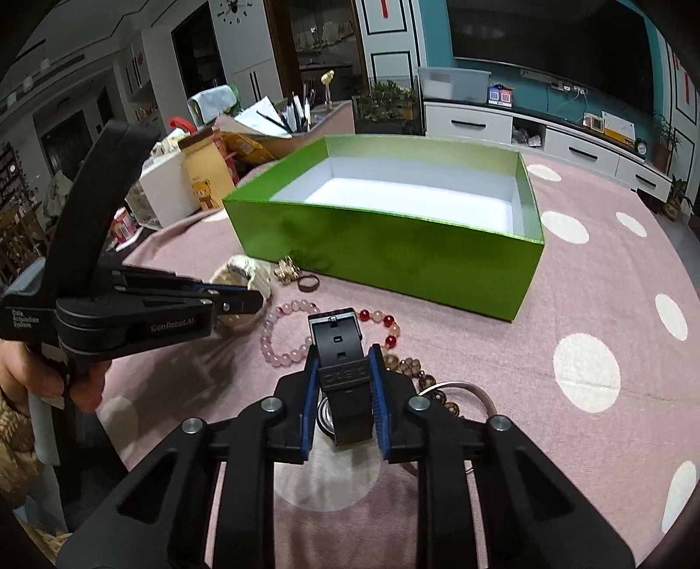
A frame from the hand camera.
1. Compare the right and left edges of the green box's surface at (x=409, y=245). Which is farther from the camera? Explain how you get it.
Normal (right, down, forward): [-0.43, 0.68, -0.59]
Result: left
